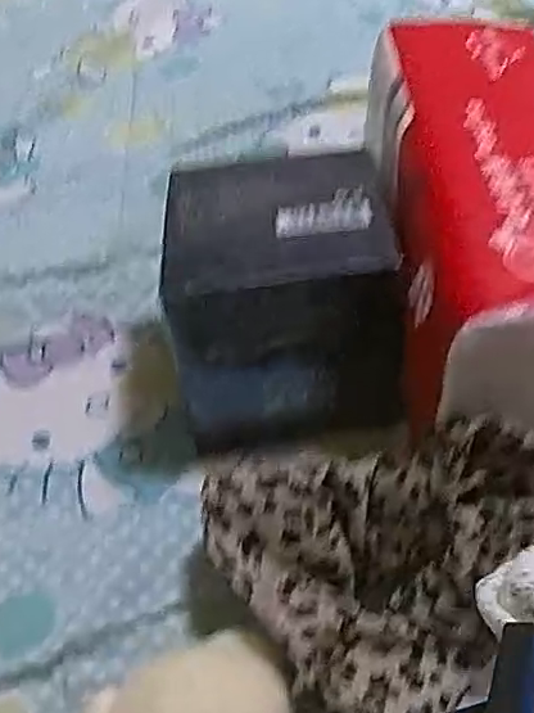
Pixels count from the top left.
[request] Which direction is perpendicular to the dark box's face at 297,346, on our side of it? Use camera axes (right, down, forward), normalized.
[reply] [0.07, 0.65, -0.76]
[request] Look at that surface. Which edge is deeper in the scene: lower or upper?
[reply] the lower edge
